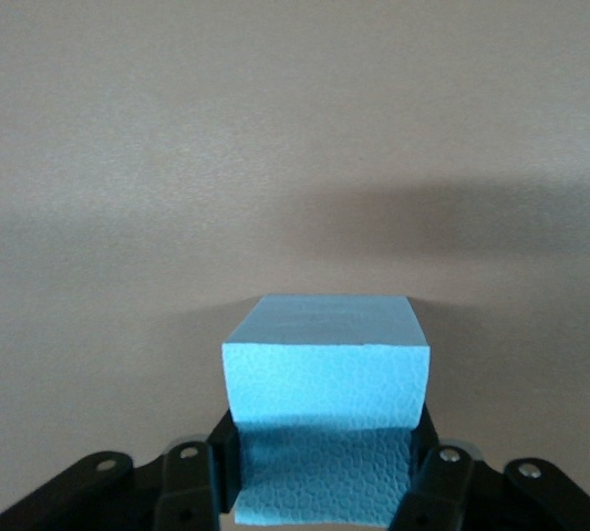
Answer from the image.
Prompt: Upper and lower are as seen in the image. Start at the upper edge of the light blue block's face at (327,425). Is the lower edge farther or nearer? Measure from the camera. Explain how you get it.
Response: Normal (right, down, forward): (-0.14, 0.22, -0.97)
Result: Farther

